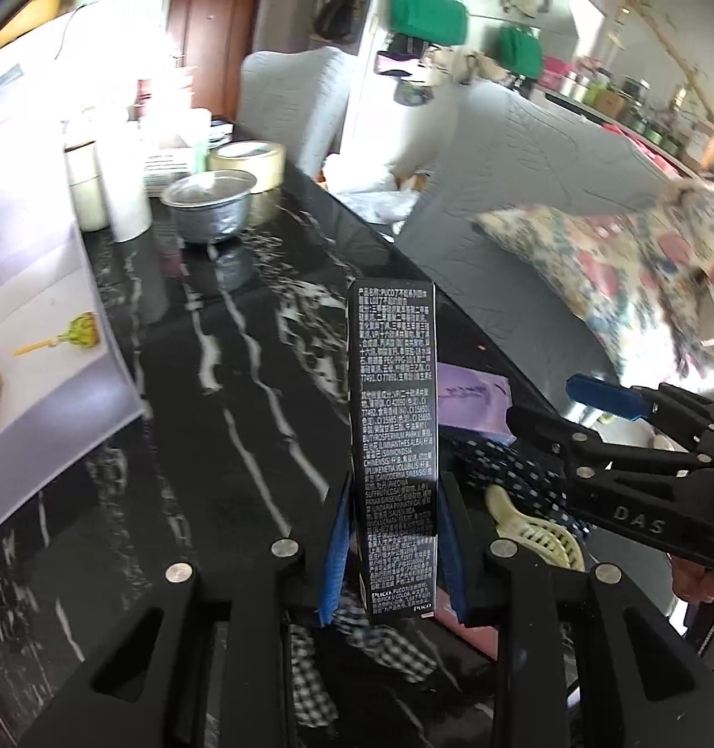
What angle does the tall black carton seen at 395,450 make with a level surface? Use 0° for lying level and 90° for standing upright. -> 39°
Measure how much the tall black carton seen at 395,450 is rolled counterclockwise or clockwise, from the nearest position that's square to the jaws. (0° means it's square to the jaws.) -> counterclockwise by 2°
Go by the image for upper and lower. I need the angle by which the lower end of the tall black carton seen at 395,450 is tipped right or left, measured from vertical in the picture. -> right by 2°
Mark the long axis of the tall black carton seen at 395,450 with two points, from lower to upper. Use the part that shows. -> 400,620 and 389,278
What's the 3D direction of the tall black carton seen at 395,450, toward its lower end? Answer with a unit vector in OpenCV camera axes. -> (0.04, 1.00, 0.02)
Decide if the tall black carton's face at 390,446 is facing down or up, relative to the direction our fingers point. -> up
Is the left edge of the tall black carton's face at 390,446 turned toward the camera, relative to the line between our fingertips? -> yes
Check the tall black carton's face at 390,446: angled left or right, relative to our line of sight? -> right
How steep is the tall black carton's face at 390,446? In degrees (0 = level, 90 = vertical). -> 39°
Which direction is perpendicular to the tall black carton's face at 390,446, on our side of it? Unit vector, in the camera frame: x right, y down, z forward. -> (0.20, 0.02, -0.98)
